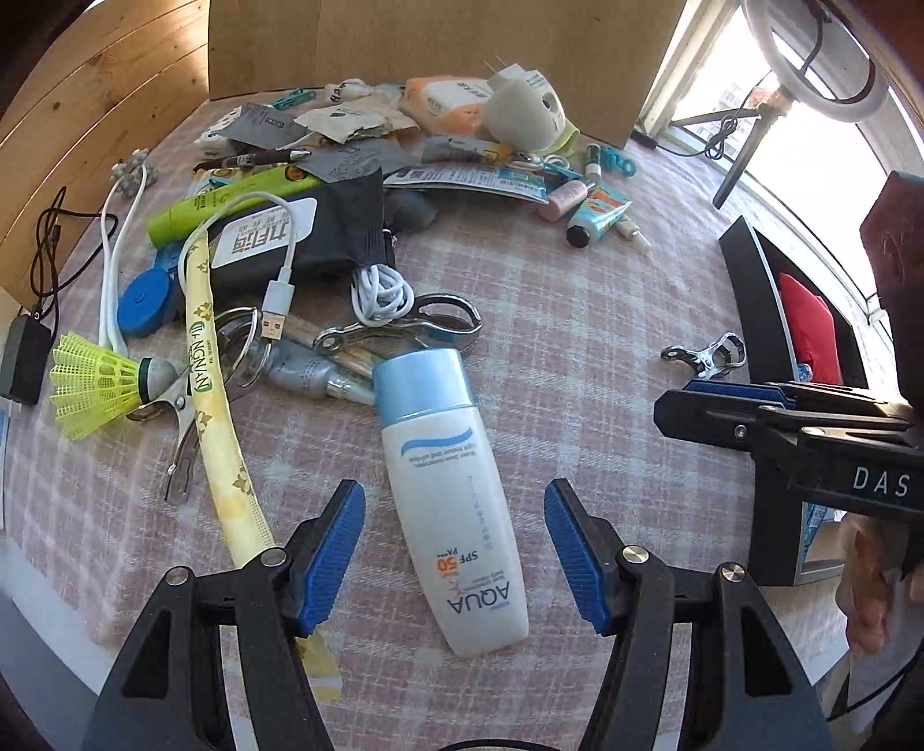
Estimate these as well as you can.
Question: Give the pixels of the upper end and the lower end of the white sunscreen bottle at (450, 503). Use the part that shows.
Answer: (414, 352) and (491, 651)

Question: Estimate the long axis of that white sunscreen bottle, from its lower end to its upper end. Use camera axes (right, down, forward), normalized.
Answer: x=-0.25, y=-0.93, z=0.26

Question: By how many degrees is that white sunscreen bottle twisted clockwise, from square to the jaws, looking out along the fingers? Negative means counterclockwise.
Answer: -16

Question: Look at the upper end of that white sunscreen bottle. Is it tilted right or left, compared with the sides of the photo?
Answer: left

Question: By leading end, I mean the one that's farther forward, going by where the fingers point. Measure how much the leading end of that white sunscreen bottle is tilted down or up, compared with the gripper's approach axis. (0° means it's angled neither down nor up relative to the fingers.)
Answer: up by 61°

